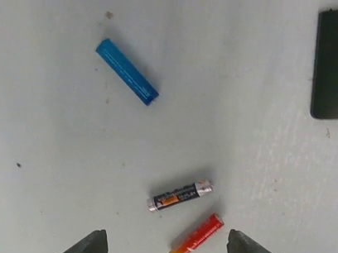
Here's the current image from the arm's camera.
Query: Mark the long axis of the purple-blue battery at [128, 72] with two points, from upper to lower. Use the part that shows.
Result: [100, 43] and [153, 100]
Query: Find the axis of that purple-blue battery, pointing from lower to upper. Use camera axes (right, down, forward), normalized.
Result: [-0.69, -0.73, 0.01]
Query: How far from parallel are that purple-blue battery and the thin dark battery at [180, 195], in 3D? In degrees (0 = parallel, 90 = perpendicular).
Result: 68 deg
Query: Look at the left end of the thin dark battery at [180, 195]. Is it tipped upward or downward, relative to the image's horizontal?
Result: Downward
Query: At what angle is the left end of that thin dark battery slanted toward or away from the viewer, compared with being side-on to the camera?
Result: Away from the viewer by 11 deg
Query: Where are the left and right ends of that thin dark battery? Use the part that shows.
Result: [147, 206] and [212, 184]
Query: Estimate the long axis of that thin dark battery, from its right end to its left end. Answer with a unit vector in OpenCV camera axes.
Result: [-0.92, 0.35, 0.15]
